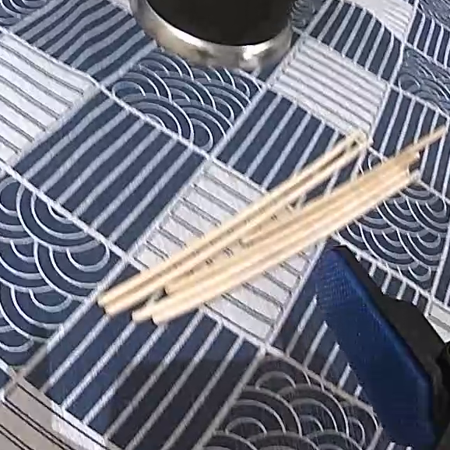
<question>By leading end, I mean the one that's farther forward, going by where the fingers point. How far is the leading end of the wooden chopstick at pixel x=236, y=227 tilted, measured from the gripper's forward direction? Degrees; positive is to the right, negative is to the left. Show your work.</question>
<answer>Ends: right x=364, y=137; left x=101, y=307
Axis, left to right (right, down, forward): [0.73, -0.46, 0.50]
Fingers: [-0.21, -0.47, 0.86]
Result: 60</answer>
